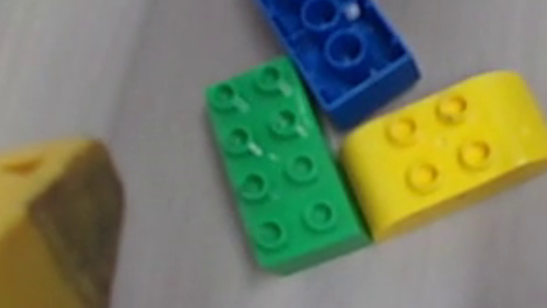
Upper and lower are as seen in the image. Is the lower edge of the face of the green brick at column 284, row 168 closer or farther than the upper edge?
Closer.

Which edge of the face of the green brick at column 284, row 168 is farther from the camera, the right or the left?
The left edge.

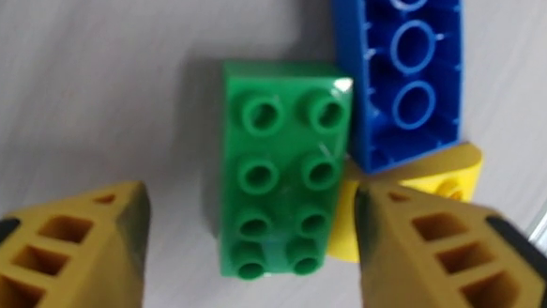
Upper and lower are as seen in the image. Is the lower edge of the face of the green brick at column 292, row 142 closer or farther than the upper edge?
Farther.

